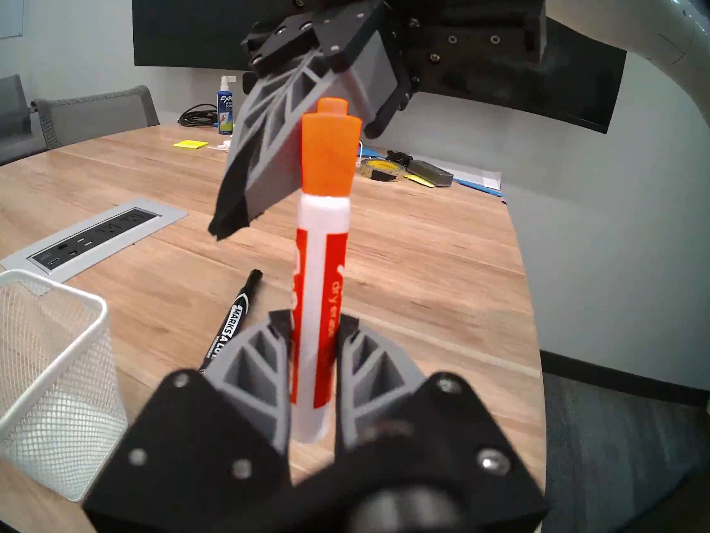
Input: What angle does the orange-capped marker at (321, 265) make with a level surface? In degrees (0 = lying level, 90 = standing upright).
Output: 75 degrees
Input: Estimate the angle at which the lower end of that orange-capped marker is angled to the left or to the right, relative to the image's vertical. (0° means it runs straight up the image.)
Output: 5 degrees left
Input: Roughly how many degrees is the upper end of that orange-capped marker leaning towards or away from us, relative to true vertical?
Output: 15 degrees away
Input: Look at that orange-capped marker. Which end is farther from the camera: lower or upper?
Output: lower
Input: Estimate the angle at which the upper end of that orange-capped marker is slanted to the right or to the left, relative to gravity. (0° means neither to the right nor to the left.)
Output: 3 degrees left
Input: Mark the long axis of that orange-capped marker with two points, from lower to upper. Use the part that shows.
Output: (305, 442) and (336, 97)
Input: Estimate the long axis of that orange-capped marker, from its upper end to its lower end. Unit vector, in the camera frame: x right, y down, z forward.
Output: x=-0.11, y=0.94, z=0.32
